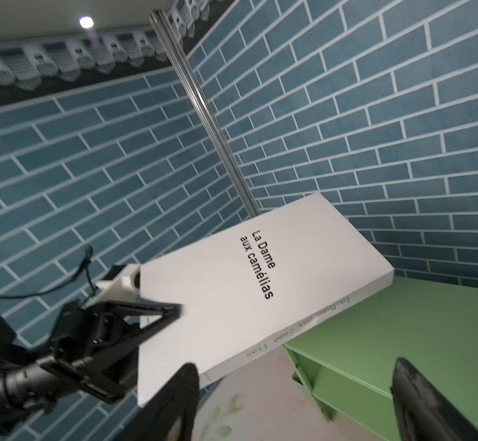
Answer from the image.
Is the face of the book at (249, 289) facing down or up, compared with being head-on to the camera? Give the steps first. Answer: Normal (right, down, forward): x=-0.23, y=-0.76, z=-0.61
Result: Up.
